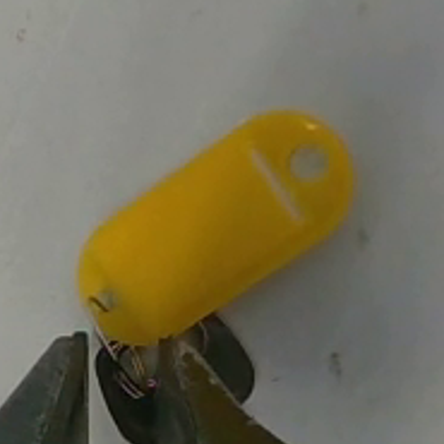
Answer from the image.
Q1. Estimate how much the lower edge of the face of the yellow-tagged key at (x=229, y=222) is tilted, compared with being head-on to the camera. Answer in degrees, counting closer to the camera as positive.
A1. 4

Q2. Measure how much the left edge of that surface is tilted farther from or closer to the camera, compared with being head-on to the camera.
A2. farther from the camera by 7°

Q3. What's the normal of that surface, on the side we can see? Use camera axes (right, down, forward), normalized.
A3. (-0.12, -0.07, -0.99)

